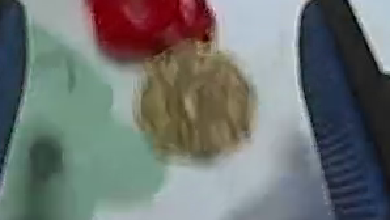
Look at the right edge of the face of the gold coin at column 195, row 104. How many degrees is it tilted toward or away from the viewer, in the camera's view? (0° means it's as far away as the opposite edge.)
1 degree away
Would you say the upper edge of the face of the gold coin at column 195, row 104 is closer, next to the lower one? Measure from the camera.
Nope
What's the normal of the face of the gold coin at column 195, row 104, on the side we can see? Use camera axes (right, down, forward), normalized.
(0.02, -0.25, -0.97)
